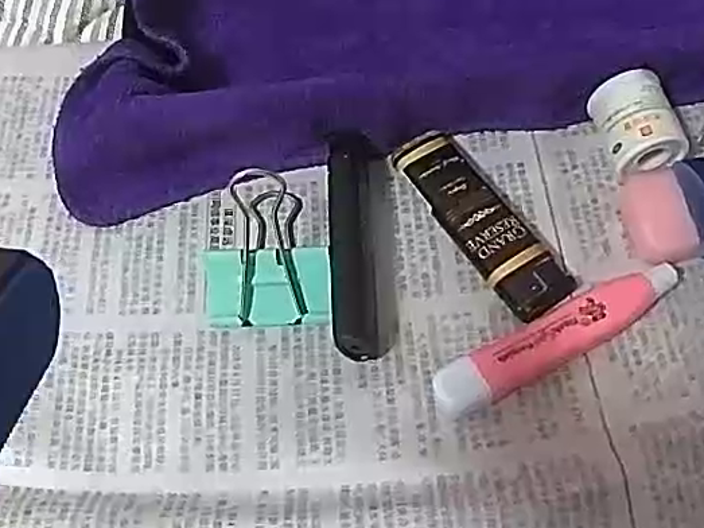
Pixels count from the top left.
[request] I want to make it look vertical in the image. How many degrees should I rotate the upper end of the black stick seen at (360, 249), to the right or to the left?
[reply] Turn it 2 degrees to the right
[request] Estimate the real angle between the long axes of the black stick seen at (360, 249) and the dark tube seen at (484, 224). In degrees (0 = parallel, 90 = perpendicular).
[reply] 29 degrees
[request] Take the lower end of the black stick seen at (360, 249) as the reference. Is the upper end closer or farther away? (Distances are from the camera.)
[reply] Farther away
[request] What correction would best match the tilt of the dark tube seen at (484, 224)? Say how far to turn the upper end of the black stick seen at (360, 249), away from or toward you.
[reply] Turn it 3 degrees toward me
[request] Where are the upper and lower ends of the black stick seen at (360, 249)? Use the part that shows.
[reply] (356, 136) and (363, 361)
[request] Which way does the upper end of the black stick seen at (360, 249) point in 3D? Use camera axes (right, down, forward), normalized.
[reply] x=-0.02, y=-0.88, z=0.47
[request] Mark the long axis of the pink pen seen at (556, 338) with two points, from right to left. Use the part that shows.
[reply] (675, 267) and (434, 404)
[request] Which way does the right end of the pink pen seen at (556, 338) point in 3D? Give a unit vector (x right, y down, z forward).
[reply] x=0.90, y=-0.41, z=0.18
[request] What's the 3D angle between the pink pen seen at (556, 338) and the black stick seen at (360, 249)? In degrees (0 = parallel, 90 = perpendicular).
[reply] 65 degrees
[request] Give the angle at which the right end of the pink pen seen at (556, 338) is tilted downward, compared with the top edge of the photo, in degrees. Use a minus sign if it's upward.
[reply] -30
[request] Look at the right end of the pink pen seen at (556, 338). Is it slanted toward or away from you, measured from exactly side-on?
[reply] Away from me
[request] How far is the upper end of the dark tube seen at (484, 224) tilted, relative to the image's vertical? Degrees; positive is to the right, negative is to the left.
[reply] -39
